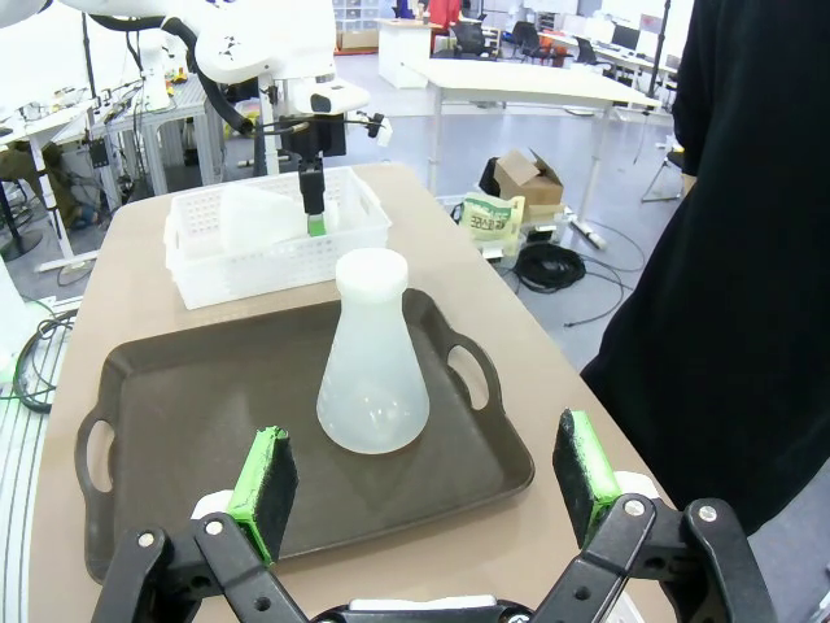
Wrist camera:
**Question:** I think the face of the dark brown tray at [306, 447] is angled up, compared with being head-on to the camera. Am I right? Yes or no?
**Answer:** yes

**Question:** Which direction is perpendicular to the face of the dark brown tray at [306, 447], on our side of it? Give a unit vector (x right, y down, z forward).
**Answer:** x=0.04, y=-0.76, z=-0.65

